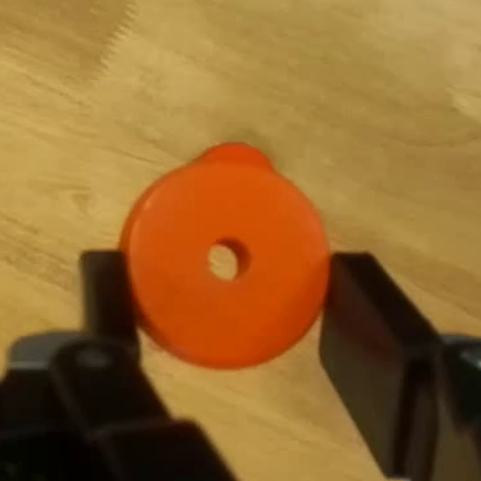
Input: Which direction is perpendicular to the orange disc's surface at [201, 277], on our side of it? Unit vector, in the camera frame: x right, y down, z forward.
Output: (0.20, -0.12, -0.97)
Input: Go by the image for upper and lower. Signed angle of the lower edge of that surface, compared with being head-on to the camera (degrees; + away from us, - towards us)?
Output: -5
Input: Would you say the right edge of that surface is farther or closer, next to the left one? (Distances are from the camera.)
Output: farther
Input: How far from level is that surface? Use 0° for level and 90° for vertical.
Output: 13 deg
